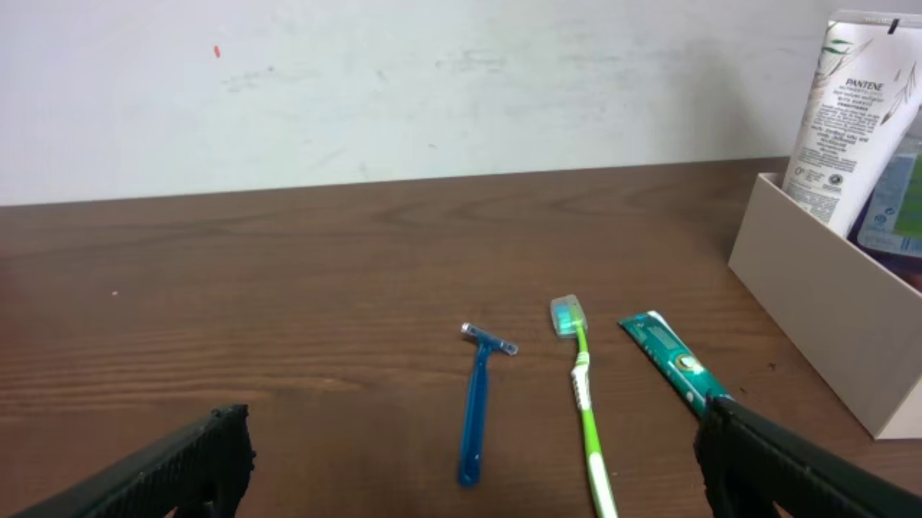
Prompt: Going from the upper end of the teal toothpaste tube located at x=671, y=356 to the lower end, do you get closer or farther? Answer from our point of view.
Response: closer

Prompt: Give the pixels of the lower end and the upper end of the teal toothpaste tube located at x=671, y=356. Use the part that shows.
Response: x=715, y=406 and x=632, y=310

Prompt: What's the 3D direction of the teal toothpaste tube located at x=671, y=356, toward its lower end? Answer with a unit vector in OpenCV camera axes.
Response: (0.17, 0.46, -0.87)

